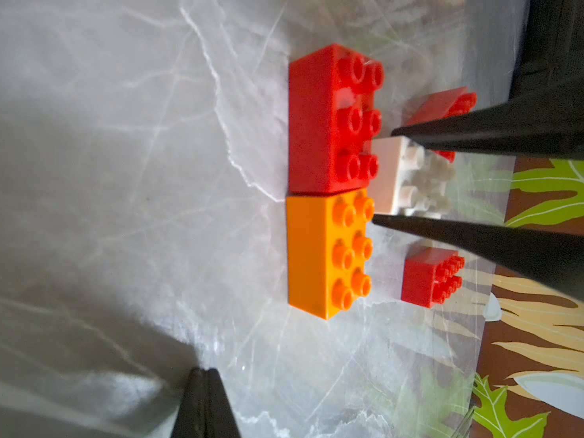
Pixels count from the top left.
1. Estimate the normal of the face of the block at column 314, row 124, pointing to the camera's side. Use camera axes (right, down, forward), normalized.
[-0.58, 0.12, -0.81]
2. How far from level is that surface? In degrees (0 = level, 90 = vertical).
89 degrees
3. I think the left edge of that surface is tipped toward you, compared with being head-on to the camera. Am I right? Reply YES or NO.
NO
